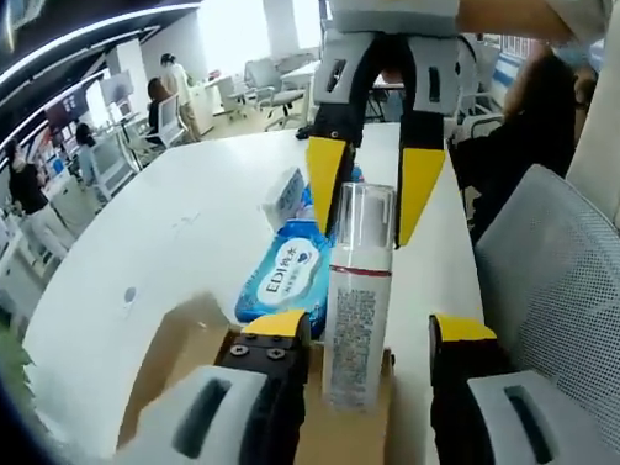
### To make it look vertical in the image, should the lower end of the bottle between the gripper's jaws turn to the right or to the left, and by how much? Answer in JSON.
{"turn": "right", "degrees": 3}

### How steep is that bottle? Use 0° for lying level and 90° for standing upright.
45°

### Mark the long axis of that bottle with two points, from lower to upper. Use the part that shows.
x=351, y=408 and x=364, y=183

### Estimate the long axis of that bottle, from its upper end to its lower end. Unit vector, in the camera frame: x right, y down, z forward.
(-0.07, 1.00, 0.03)

